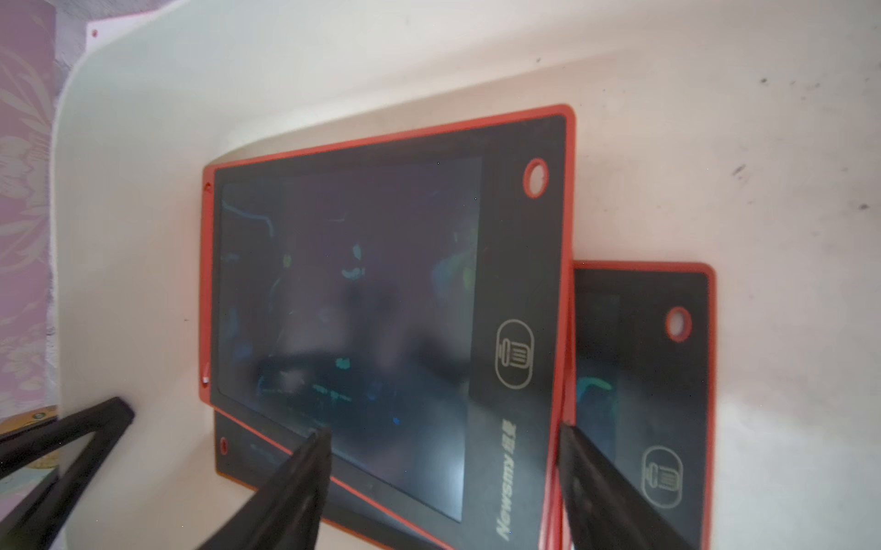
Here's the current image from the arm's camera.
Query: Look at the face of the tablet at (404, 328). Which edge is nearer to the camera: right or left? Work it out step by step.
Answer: Normal (right, down, forward): (-0.49, 0.02, -0.87)
Result: The right edge.
